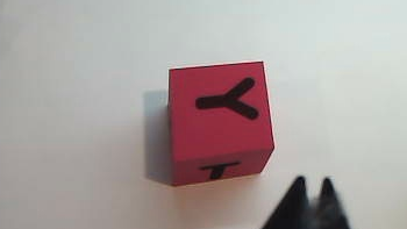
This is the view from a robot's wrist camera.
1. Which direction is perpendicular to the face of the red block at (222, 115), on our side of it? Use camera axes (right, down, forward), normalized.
x=0.04, y=-0.33, z=-0.94
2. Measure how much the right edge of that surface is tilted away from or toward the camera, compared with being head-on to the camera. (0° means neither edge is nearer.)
4 deg away from the camera
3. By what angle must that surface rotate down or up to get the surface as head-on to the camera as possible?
turn it 19 deg down
